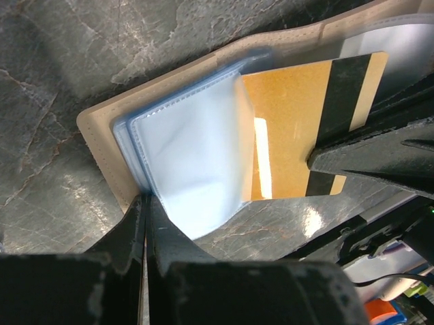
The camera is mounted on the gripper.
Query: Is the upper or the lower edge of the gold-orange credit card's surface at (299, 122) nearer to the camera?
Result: upper
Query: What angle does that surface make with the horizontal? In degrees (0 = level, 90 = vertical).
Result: 29°
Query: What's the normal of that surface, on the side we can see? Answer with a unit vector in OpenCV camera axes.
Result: x=0.04, y=0.66, z=-0.75
